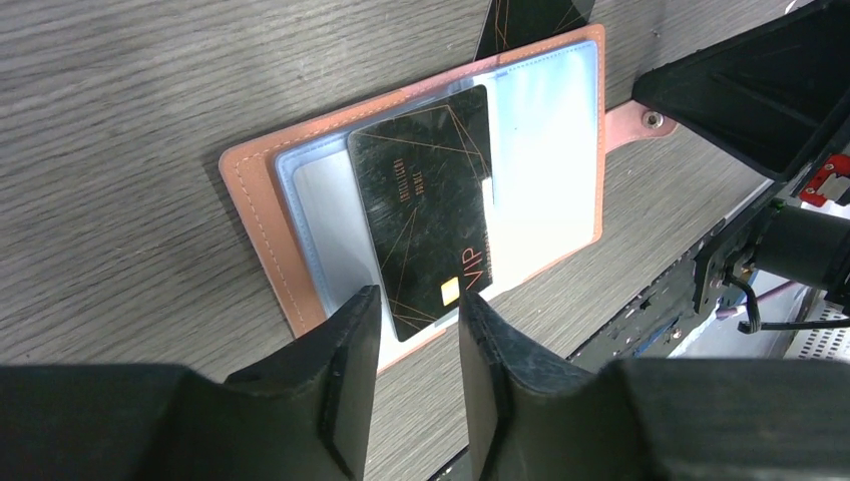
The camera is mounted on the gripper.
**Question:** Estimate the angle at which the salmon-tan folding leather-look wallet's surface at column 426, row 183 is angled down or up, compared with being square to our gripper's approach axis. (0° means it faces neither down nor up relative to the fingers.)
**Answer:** Up by 25°

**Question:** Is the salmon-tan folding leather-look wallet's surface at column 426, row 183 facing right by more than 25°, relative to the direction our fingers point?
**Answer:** Yes

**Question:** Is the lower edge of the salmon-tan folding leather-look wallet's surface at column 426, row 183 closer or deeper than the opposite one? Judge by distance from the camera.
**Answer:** Deeper

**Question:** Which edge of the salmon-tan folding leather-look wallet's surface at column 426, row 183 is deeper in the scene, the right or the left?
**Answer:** The right edge

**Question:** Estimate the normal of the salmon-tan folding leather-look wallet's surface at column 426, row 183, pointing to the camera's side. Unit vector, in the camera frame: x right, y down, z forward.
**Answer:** x=0.54, y=0.36, z=-0.76

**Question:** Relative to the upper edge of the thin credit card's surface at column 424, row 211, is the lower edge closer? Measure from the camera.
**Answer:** No

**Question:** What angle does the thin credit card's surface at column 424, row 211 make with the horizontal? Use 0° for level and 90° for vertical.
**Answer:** 3°

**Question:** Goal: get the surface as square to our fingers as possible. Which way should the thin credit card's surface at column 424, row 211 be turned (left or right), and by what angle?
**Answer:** Turn it left by 35°

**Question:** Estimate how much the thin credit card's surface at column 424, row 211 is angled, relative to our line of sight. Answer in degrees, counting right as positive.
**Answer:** 35

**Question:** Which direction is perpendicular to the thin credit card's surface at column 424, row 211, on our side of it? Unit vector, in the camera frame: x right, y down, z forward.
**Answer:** x=0.54, y=0.36, z=-0.76

